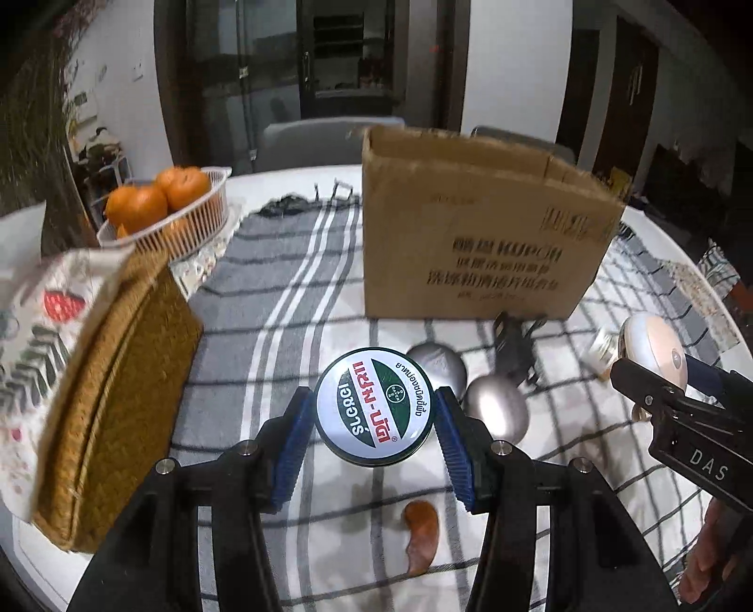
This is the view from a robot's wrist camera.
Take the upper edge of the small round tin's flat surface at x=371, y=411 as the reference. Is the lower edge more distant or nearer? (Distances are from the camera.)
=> Nearer.
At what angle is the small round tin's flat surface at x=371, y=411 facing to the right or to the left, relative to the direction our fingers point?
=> Left by 5°.
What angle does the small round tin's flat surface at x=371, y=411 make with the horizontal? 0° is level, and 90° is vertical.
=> 12°.
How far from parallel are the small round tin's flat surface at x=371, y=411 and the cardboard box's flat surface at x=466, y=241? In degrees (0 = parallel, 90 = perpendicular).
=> 78°.
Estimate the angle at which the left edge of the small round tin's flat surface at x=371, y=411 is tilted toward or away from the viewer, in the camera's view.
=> Away by 3°.
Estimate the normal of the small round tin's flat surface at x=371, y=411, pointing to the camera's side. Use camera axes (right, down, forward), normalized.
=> x=-0.03, y=-0.54, z=-0.84
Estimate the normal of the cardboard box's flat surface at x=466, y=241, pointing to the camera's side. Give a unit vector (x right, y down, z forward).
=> x=-0.08, y=0.71, z=-0.70
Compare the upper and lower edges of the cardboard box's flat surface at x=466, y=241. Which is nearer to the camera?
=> Upper.
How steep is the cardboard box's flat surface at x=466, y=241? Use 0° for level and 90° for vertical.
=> 90°.
